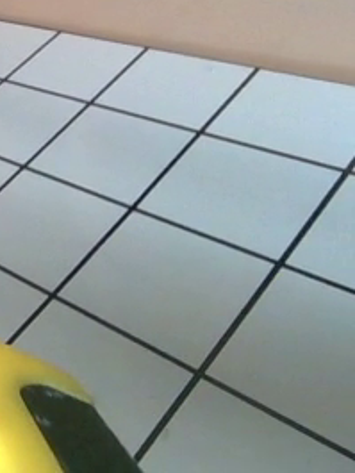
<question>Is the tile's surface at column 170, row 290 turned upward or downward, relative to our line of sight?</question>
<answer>up</answer>
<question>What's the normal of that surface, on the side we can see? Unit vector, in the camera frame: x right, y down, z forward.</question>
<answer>x=-0.06, y=-0.70, z=-0.71</answer>
